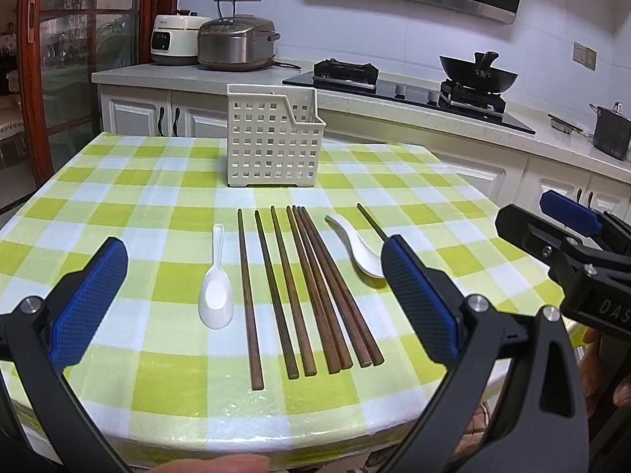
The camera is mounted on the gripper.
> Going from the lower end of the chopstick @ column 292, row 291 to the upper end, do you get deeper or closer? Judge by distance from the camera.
Deeper.
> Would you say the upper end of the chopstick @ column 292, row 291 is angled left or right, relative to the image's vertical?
Left.
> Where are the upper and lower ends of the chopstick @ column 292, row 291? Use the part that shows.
column 271, row 206 and column 311, row 375
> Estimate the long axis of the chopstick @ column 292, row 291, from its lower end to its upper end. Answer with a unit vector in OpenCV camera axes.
(-0.24, -0.61, 0.75)
